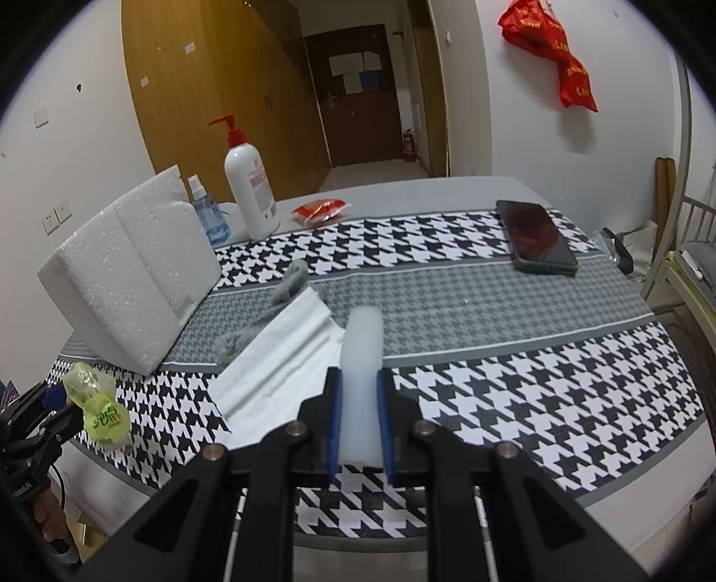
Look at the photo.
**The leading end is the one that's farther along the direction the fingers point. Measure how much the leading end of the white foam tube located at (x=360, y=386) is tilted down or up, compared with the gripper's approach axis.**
15 degrees up.

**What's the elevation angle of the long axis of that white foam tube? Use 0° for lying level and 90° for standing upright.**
13 degrees.

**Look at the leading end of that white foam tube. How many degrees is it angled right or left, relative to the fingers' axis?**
3 degrees right.

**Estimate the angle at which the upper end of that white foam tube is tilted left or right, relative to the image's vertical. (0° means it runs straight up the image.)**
3 degrees right.

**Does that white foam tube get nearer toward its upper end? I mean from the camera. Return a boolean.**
False

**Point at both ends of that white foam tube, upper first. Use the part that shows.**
(x=365, y=306) and (x=355, y=465)

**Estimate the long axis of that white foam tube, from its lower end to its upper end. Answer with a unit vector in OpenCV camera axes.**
[0.05, -0.46, 0.89]

